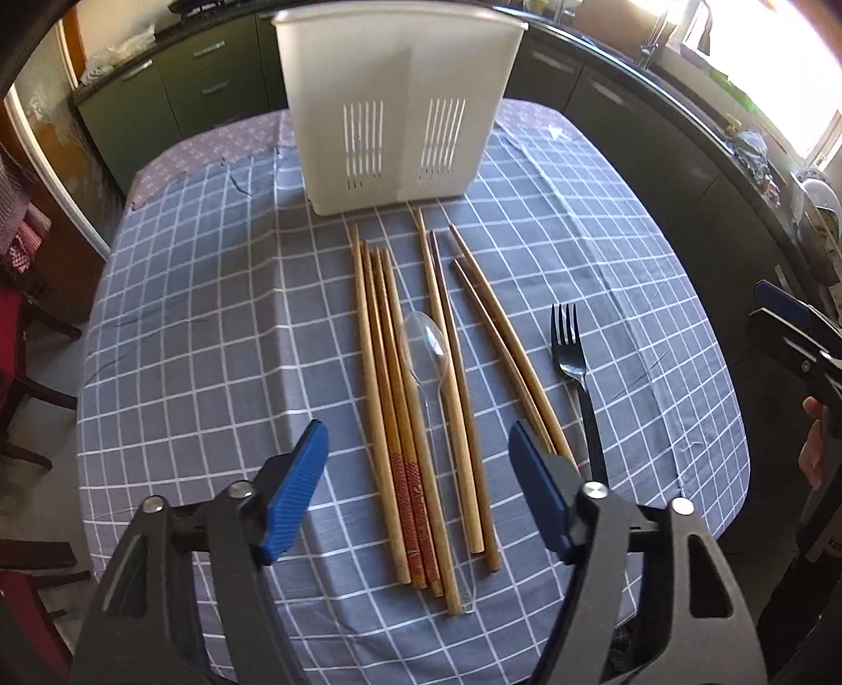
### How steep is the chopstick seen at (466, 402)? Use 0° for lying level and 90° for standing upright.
0 degrees

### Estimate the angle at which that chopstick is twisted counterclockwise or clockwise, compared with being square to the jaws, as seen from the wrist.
11 degrees CCW

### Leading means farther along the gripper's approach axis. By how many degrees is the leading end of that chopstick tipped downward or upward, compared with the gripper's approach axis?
53 degrees up

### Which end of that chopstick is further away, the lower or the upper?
Upper

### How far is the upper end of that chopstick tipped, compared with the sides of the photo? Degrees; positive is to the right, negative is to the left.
-11

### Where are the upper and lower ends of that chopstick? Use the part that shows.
(429, 231) and (494, 572)

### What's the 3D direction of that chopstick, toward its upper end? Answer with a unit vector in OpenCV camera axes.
[-0.15, -0.92, 0.36]

